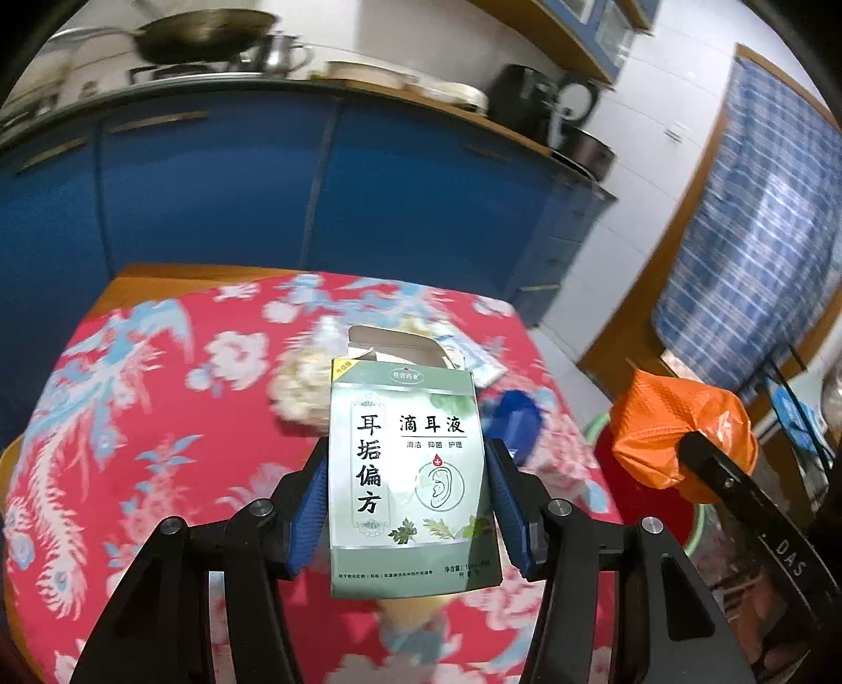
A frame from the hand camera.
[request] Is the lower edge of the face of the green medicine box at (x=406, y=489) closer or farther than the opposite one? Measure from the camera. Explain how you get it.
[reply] Normal (right, down, forward): x=0.27, y=-0.55, z=-0.79
Result: closer
